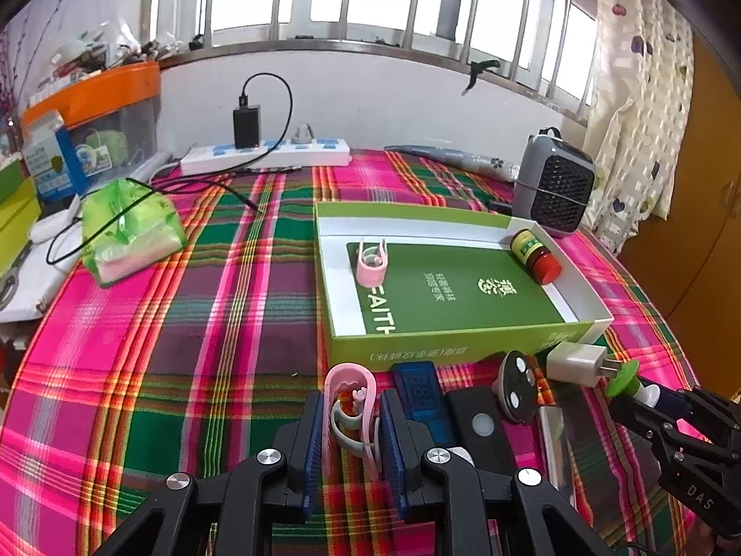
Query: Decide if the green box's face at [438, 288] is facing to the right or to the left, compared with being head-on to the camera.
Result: Right.
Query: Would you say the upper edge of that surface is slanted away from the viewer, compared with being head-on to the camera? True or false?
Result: True.
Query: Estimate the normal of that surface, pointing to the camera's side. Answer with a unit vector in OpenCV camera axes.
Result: x=0.15, y=-0.75, z=-0.64
